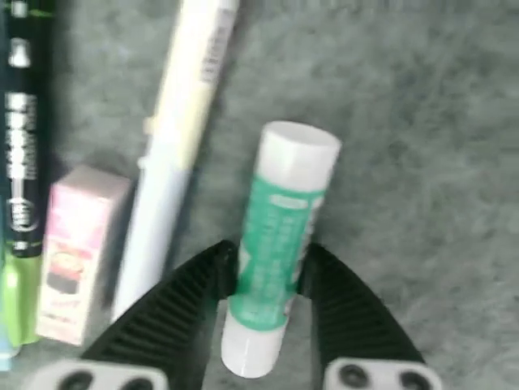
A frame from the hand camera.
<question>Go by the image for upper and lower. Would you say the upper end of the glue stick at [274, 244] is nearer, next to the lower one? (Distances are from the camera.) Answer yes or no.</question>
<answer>Yes.</answer>
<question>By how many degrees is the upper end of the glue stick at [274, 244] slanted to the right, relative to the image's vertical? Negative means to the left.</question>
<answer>14</answer>
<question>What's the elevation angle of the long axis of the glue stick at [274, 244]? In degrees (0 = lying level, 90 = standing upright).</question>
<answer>2 degrees.</answer>
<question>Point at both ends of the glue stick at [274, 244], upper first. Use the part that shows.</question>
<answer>[304, 124] and [241, 376]</answer>
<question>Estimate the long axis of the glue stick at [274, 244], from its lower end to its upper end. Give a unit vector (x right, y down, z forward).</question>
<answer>[0.19, -0.90, -0.40]</answer>
